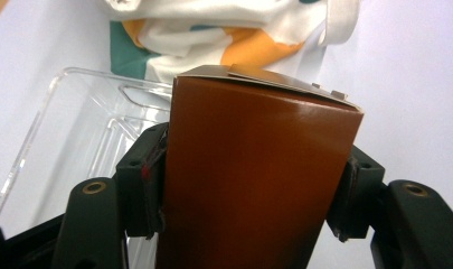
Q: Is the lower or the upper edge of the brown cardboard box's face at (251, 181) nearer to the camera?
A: the upper edge
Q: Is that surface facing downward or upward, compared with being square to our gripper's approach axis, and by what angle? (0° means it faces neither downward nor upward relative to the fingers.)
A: downward by 1 degree
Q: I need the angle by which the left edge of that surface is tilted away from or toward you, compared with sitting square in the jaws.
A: away from me by 3 degrees
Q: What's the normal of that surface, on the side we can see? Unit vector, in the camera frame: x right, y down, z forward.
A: x=-0.01, y=0.31, z=-0.95
